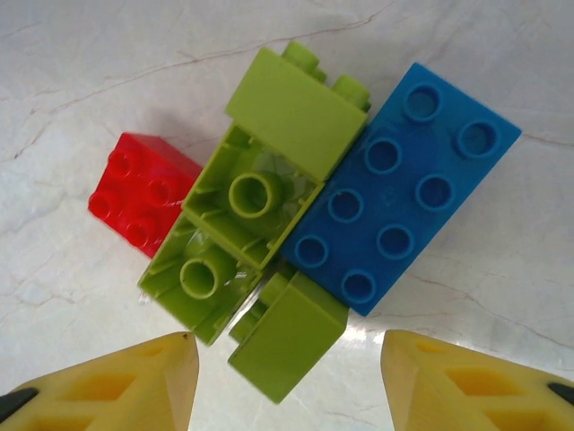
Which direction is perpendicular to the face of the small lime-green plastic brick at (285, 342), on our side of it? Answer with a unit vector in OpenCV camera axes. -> x=-0.22, y=0.14, z=-0.97
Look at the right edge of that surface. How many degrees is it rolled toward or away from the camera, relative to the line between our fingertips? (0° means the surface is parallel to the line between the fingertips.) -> 13° toward.
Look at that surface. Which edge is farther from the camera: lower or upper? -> Lower.
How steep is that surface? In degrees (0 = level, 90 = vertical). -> 1°.
